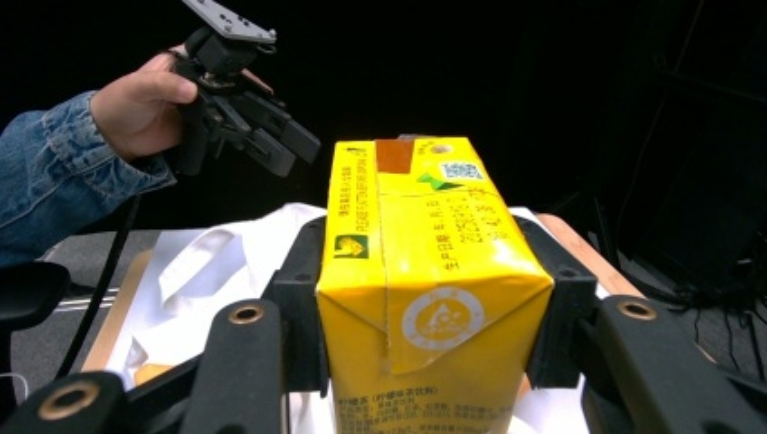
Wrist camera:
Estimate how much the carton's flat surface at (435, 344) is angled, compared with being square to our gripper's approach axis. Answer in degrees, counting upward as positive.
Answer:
-16
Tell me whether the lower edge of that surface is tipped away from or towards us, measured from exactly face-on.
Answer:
away
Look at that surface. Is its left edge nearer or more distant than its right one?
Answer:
nearer
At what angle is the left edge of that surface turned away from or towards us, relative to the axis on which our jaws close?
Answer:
towards by 6°
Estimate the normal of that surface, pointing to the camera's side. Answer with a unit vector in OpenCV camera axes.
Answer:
(0.11, 0.54, -0.83)
